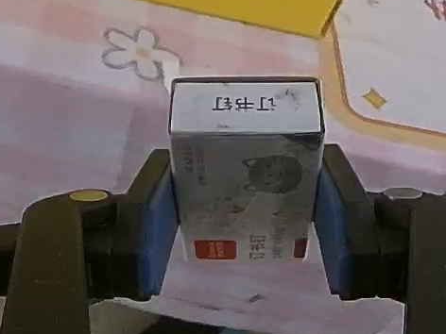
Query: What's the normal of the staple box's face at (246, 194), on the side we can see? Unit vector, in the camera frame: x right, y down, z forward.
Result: x=-0.02, y=0.67, z=-0.74
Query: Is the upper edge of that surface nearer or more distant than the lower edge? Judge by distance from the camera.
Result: nearer
